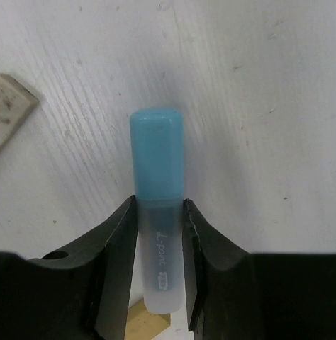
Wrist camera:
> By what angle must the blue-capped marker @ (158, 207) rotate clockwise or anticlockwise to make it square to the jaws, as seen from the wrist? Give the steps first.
Ends: upper (154, 109); lower (162, 313)
Axis, lower to upper (right, down, forward): (-0.02, -0.95, -0.32)
Fingers: (0.02, -0.77, 0.64)
Result: Turn it clockwise by 2 degrees
